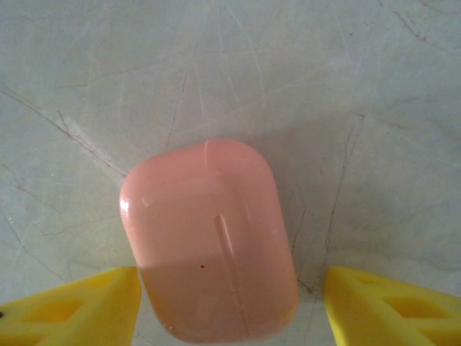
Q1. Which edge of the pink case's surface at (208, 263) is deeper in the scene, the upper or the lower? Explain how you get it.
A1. Normal (right, down, forward): x=-0.15, y=0.20, z=-0.97
Result: lower

